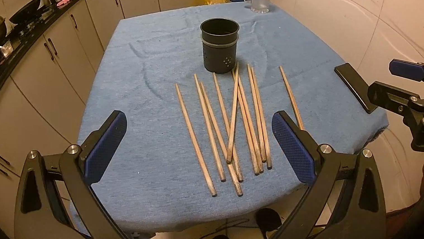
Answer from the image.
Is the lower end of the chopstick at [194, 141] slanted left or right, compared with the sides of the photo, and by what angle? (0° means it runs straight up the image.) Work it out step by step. Ends: lower [215, 196]; upper [175, 83]
Result: 19 degrees right
